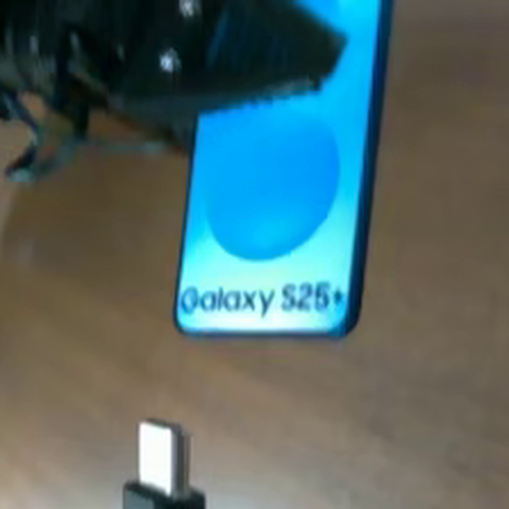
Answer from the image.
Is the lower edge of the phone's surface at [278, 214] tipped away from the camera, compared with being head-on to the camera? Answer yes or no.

No.

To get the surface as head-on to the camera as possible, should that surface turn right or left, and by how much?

Turn it 30° right.

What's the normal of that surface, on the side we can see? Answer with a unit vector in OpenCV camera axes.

x=-0.51, y=-0.22, z=-0.83

